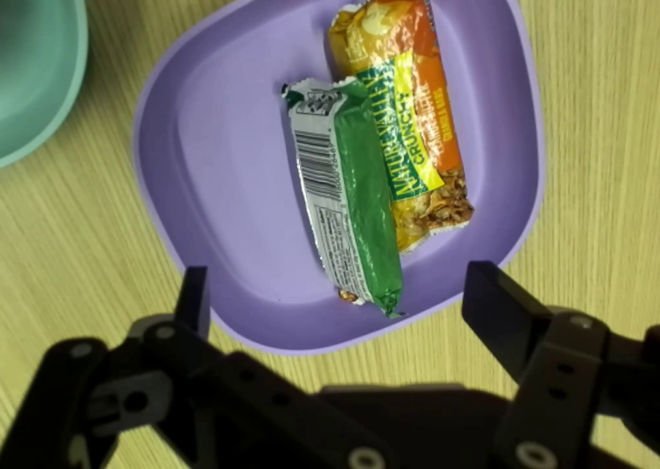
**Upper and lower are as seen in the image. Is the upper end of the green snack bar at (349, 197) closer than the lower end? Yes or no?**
yes

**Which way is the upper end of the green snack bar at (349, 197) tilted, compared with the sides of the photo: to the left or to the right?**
left

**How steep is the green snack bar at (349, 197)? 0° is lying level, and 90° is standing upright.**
3°

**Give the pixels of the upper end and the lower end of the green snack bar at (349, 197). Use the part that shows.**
(321, 74) and (376, 320)

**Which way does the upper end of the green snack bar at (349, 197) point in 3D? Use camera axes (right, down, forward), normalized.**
[-0.21, -0.87, -0.44]

